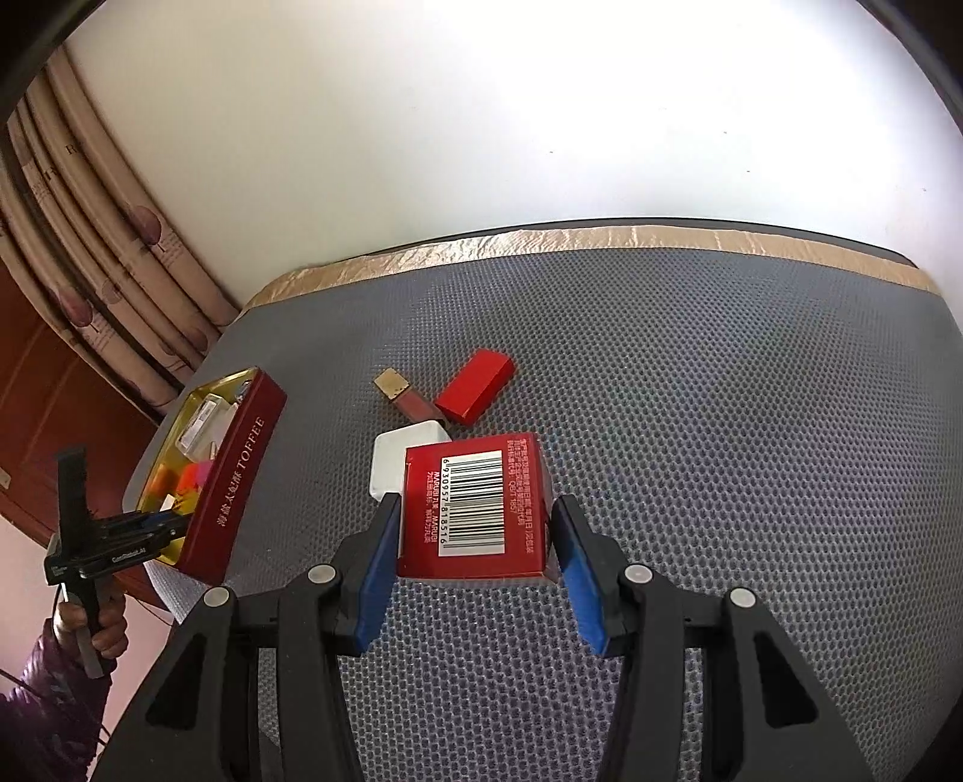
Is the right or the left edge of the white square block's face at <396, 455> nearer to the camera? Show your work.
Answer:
Normal (right, down, forward): (-0.38, -0.62, -0.68)
Result: The right edge
